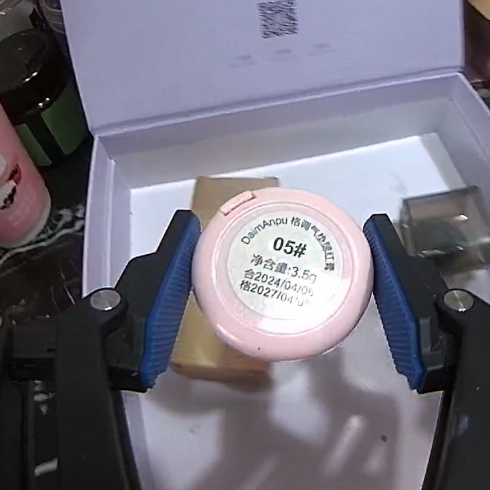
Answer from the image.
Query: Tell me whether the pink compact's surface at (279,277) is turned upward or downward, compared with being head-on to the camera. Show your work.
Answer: Normal (right, down, forward): [-0.03, -0.27, -0.96]
Result: up
